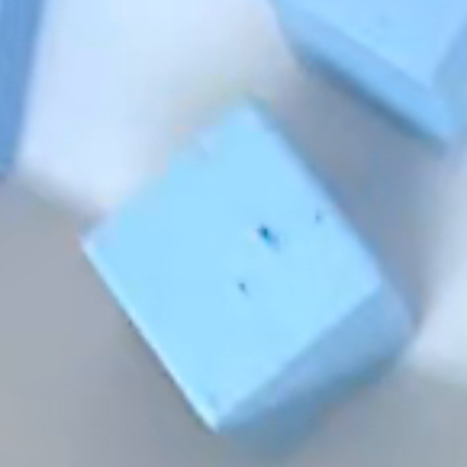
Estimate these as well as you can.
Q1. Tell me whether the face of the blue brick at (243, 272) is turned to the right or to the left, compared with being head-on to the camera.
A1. Left

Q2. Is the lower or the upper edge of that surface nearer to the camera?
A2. Lower

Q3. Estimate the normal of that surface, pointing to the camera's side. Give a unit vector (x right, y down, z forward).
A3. (-0.26, -0.19, -0.95)

